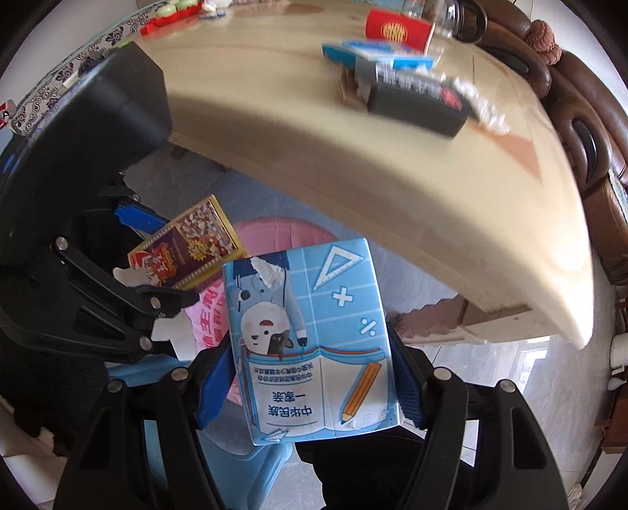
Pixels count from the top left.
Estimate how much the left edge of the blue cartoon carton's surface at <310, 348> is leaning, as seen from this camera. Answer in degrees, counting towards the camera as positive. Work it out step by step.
Normal (right, down, forward): (-0.03, -0.27, -0.96)
Result: -3

